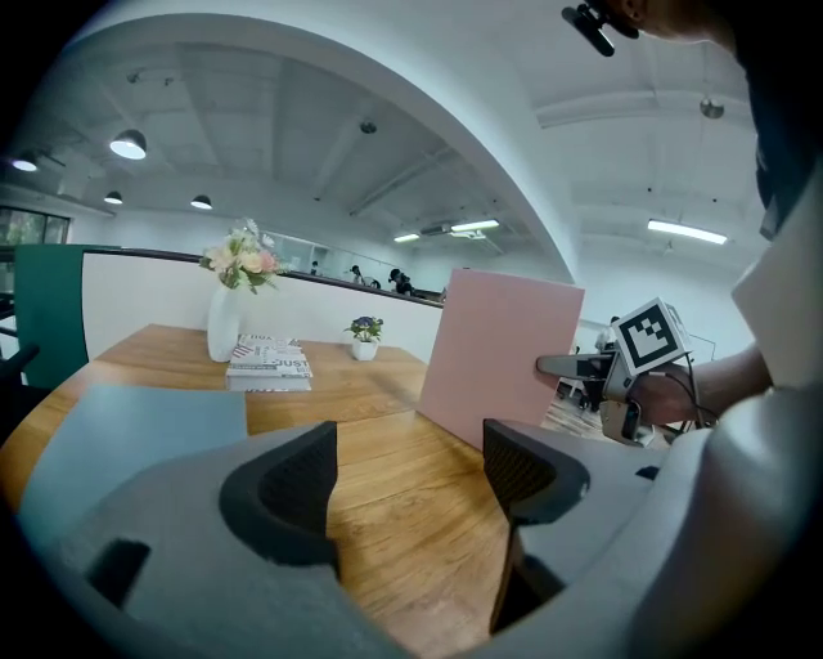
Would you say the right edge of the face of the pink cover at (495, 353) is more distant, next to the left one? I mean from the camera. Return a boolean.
False

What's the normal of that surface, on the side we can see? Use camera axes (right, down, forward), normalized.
(-0.66, -0.04, -0.75)

